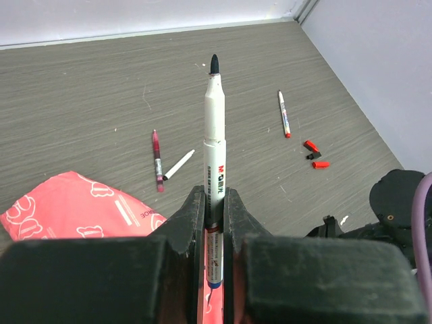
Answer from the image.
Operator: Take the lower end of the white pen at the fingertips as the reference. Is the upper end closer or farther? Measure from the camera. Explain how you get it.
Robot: Ends: upper (214, 55); lower (214, 290)
Axis, lower to upper (right, down, forward): [0.00, -0.89, -0.45]
Result: Closer
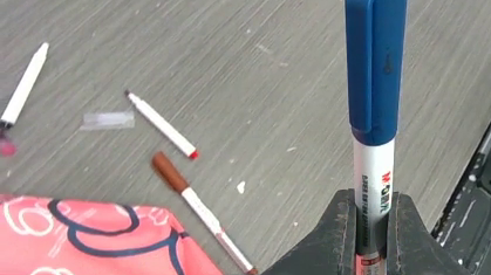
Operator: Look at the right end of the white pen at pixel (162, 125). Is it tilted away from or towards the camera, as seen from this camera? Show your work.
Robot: Ends: right (197, 157); left (125, 91)
Axis, left to right (right, down, forward): [0.72, 0.68, -0.15]
Result: Towards
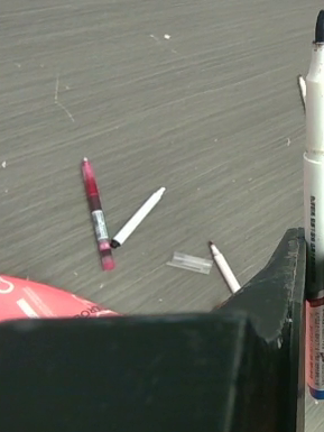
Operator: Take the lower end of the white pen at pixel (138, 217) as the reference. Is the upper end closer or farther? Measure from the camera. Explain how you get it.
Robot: Ends: upper (164, 187); lower (112, 247)
Axis, lower to upper (right, down, forward): [0.54, -0.70, 0.47]
Result: Farther
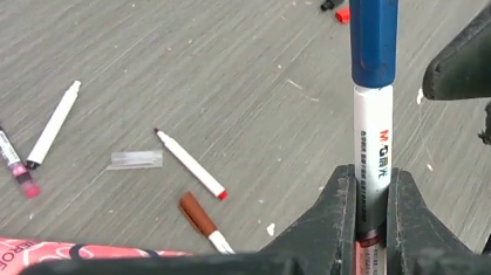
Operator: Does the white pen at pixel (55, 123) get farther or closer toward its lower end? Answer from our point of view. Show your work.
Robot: Ends: lower (29, 168); upper (79, 81)
Axis, upper to lower (right, down, forward): [-0.27, 0.87, -0.41]
Result: Closer
